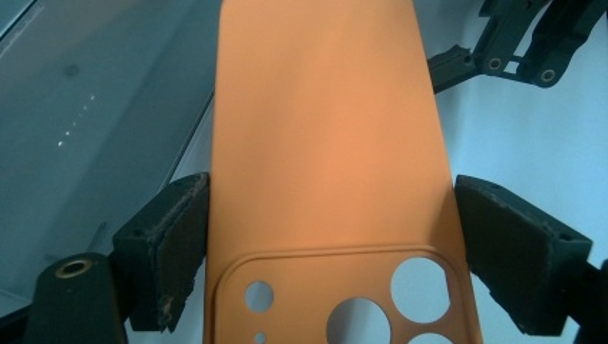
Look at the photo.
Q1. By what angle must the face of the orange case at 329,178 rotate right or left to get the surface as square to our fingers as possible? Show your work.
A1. Normal (right, down, forward): x=0.00, y=-0.34, z=-0.94
Fingers: x=0.00, y=-0.30, z=0.95
Result: 0 deg

